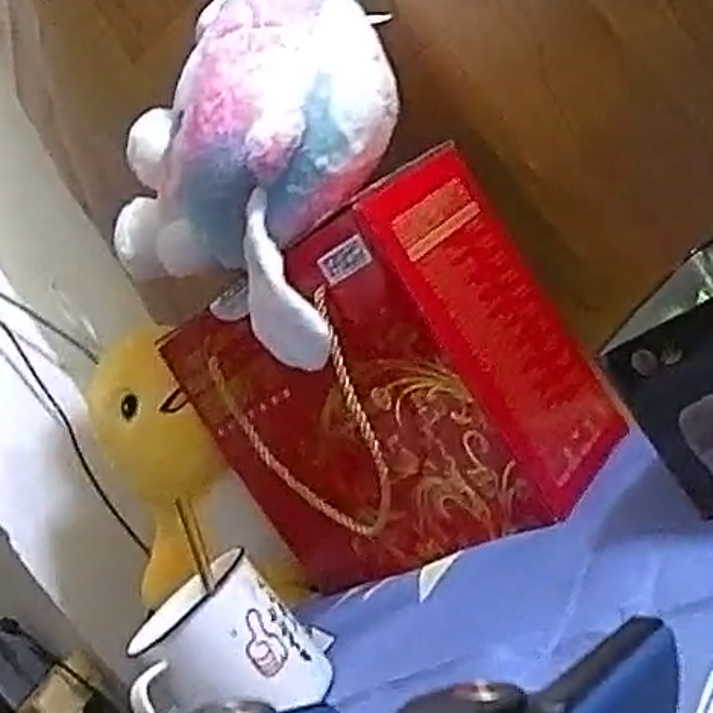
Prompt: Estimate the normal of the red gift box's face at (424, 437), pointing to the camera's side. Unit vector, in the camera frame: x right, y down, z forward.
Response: (-0.53, 0.44, -0.73)

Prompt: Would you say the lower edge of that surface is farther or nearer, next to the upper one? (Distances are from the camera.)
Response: Farther

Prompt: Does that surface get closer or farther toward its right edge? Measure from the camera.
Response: Closer

